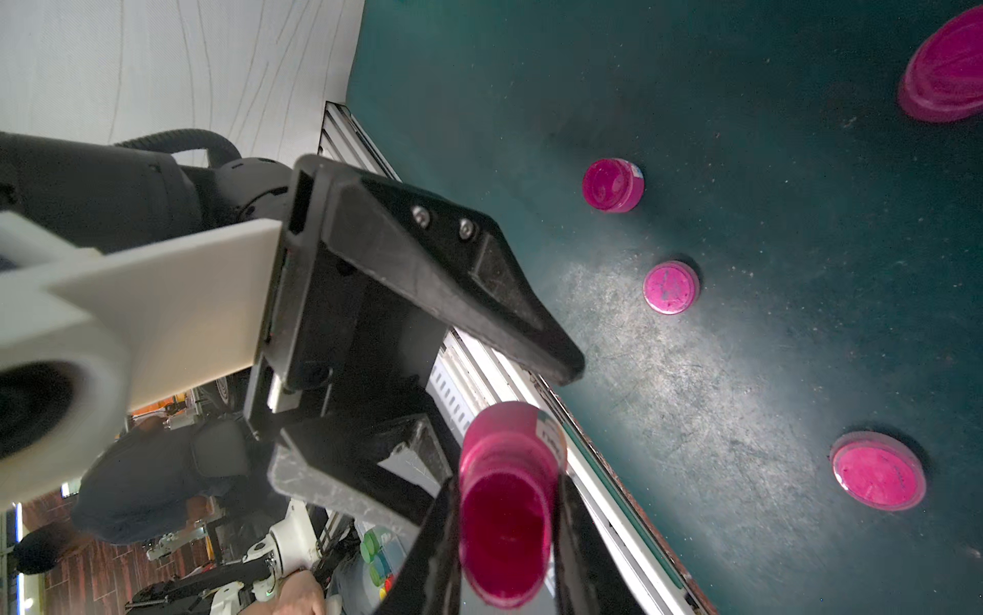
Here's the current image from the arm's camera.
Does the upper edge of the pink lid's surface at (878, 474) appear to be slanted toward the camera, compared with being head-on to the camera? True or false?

True.

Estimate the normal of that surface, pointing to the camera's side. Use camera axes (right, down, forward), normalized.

(-0.70, 0.19, -0.68)

